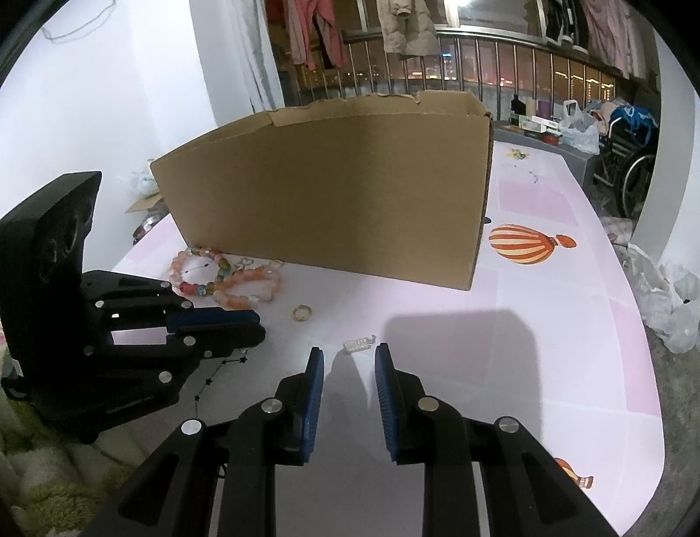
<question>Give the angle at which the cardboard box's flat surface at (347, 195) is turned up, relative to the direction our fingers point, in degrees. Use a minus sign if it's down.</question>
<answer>-35</answer>
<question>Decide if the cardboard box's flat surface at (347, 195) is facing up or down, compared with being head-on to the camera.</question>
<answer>down</answer>
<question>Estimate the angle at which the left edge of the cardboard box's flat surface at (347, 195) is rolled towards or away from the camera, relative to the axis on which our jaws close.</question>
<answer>22° away from the camera</answer>
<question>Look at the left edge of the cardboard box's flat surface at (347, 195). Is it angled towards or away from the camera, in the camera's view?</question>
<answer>away from the camera</answer>
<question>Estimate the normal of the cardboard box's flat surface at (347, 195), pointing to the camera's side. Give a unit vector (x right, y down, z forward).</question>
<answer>x=-0.36, y=0.66, z=-0.66</answer>
